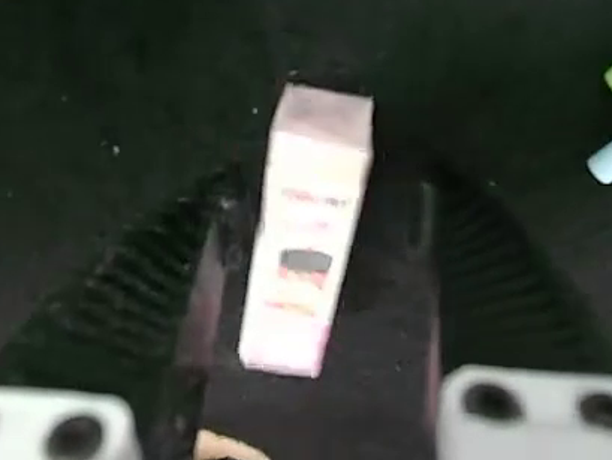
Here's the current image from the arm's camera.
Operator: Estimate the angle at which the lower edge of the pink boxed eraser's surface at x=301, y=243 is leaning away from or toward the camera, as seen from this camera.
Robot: Away by 47 degrees
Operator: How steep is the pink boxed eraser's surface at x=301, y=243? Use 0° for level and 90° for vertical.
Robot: 3 degrees
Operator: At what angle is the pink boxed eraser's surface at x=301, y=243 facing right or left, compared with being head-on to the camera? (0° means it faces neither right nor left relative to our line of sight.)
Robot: Left by 10 degrees
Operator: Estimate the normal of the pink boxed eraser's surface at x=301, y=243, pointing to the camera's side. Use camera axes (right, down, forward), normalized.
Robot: [-0.11, 0.72, -0.69]
